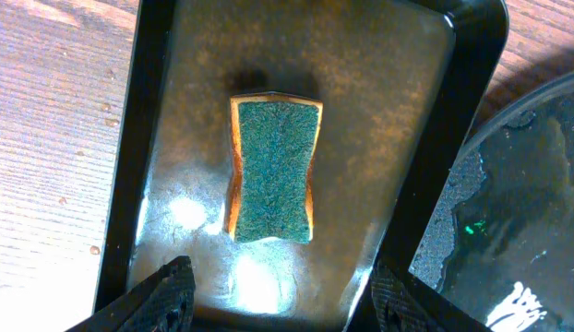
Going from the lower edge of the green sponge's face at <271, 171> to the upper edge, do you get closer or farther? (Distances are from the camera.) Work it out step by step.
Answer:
Normal (right, down, forward): x=0.12, y=0.25, z=-0.96
Result: closer
